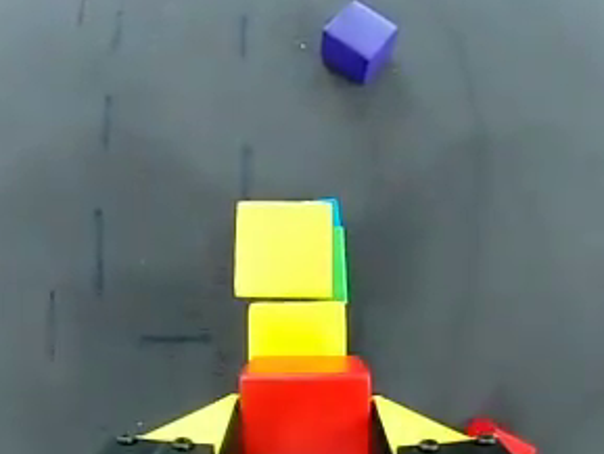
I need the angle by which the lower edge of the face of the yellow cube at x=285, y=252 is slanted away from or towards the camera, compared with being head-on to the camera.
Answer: Towards by 6 degrees.
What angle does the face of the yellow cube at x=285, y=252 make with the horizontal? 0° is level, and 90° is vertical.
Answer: 1 degree.
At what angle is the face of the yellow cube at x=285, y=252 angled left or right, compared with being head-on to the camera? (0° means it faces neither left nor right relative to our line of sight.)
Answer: Left by 3 degrees.
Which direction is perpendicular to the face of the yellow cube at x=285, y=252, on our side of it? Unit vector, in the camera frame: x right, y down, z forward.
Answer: x=-0.01, y=-0.16, z=-0.99
